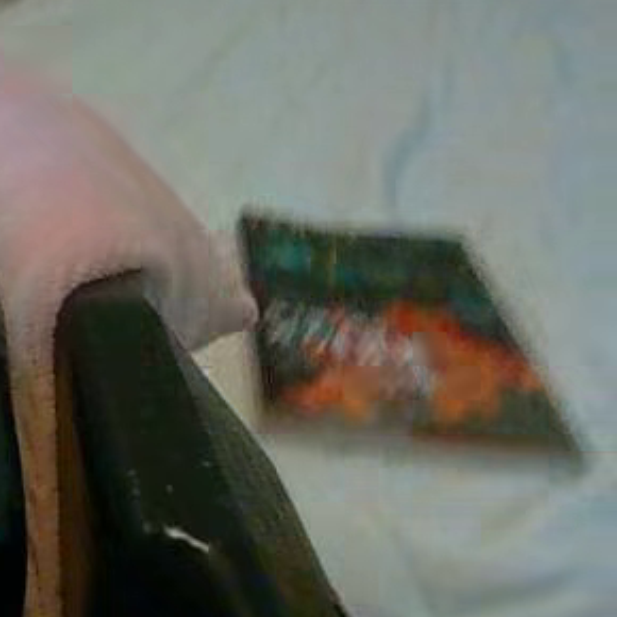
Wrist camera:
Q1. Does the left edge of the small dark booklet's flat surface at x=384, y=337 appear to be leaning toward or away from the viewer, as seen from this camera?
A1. toward

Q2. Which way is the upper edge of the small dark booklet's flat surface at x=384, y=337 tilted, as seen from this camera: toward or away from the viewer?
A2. away

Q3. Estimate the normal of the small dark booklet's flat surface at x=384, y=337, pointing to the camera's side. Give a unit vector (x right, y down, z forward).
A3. x=0.17, y=-0.82, z=-0.55

